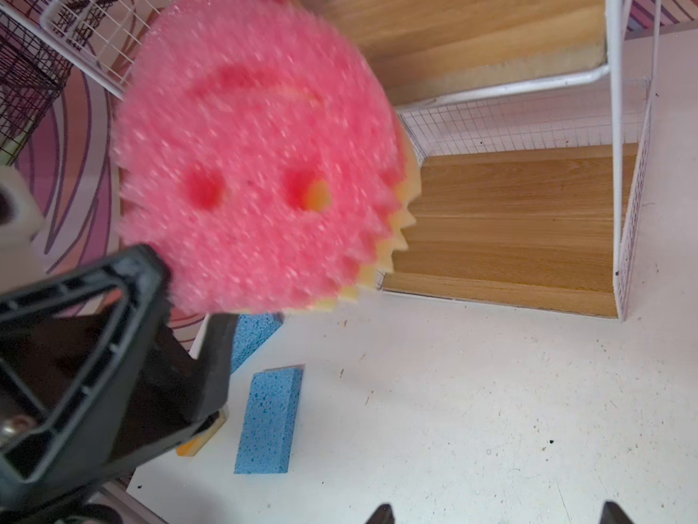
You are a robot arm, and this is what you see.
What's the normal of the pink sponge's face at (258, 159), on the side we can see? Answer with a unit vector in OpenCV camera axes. (-0.45, -0.11, -0.89)
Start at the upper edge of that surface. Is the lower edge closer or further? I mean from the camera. Closer
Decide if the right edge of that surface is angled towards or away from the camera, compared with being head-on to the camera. Towards
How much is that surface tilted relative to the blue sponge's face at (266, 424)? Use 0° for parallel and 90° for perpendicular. 27 deg
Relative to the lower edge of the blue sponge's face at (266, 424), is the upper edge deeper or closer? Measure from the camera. Deeper
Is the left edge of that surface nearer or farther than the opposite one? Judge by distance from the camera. Farther
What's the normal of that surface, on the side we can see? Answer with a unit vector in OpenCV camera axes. (-0.63, -0.45, -0.63)
